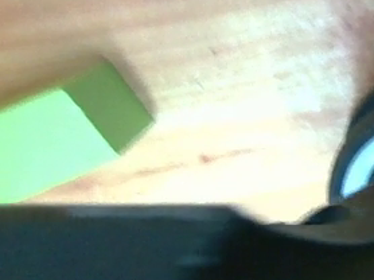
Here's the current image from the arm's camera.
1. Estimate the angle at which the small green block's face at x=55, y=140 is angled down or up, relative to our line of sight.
down by 28°
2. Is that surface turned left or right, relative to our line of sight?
left
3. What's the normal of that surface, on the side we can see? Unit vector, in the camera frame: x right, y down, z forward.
(-0.28, 0.44, -0.85)
